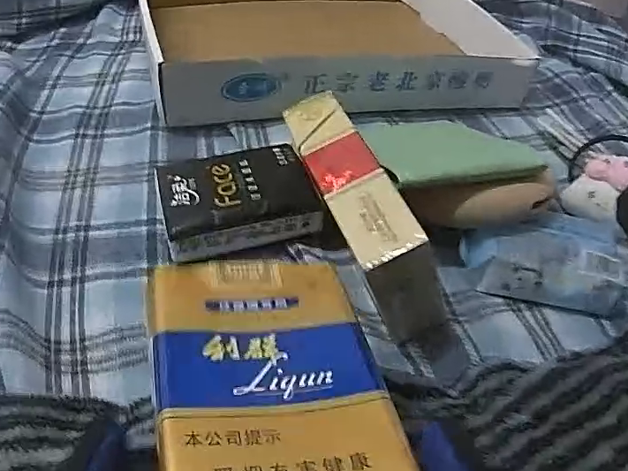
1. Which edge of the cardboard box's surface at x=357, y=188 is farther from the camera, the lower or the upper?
Upper.
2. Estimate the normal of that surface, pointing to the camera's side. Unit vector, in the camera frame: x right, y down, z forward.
[-0.32, -0.54, -0.78]
